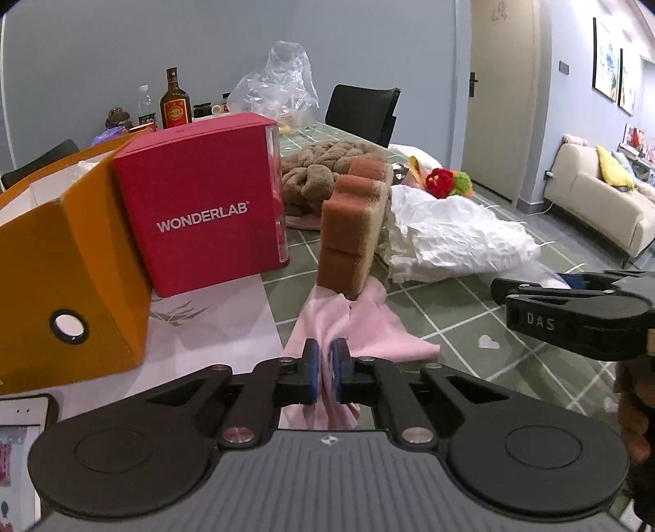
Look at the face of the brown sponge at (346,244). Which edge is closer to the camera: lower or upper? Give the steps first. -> Normal (right, down, forward): [-0.35, 0.45, -0.82]
Result: The upper edge.
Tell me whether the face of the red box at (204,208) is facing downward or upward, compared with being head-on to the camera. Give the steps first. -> Normal (right, down, forward): [0.39, 0.53, -0.75]
Result: Downward.
